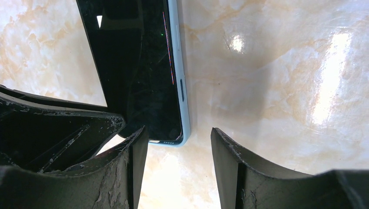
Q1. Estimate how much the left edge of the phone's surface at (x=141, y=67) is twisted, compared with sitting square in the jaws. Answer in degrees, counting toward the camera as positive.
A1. -18

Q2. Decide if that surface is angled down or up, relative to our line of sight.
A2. down

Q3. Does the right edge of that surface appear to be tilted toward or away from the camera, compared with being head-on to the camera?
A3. toward

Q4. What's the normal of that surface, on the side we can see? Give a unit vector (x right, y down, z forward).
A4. (-0.31, 0.35, -0.88)

